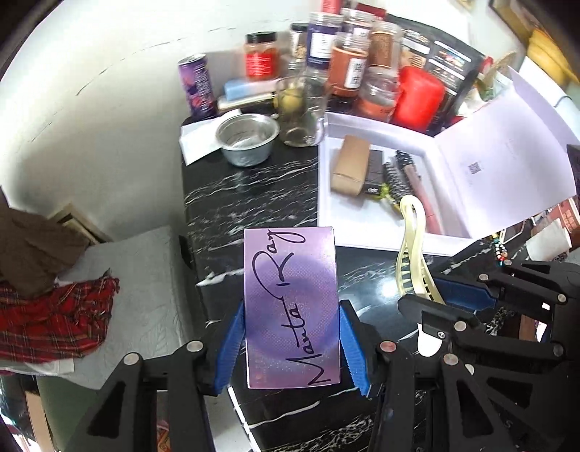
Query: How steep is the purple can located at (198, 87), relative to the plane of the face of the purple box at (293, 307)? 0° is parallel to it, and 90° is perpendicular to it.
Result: 80 deg
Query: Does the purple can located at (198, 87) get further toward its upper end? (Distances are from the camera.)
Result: no
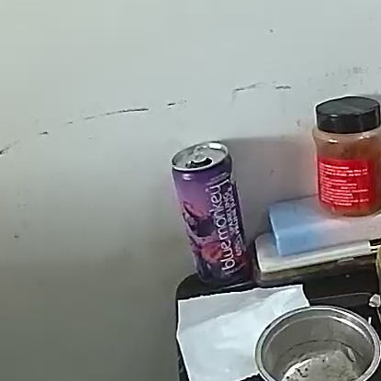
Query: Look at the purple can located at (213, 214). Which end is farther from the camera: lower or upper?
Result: the lower end
